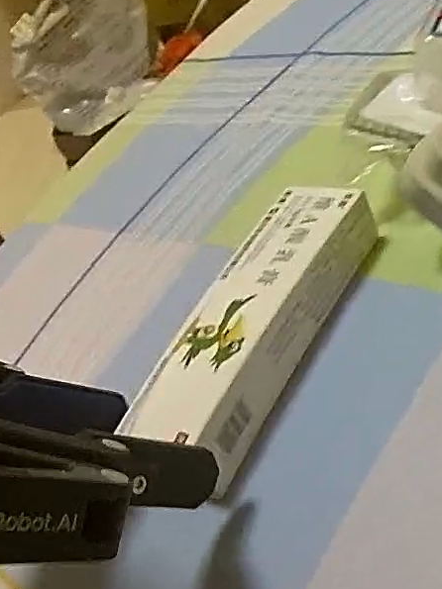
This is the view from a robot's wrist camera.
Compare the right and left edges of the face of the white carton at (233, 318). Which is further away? Left.
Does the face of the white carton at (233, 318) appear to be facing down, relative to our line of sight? No.
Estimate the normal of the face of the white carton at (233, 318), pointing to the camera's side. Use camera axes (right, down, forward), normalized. x=-0.44, y=-0.68, z=-0.58
